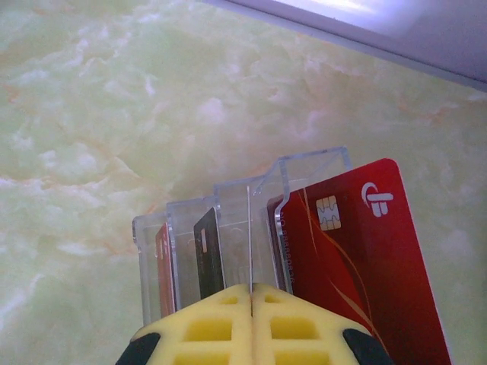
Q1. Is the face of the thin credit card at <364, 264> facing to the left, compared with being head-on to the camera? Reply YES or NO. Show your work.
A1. Normal (right, down, forward): [-0.78, -0.06, -0.62]
Result: YES

